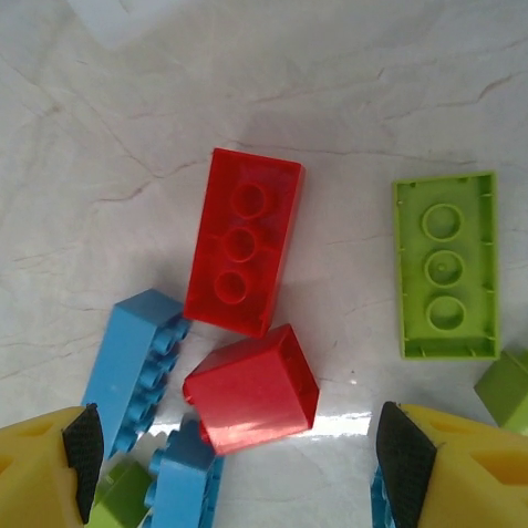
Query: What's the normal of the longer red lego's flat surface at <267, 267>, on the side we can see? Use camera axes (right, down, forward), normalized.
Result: x=-0.20, y=0.11, z=-0.97
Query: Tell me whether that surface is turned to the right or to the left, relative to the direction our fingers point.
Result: left
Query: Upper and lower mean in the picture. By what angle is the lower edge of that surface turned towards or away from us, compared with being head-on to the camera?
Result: 7 degrees away
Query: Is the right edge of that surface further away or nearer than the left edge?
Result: nearer
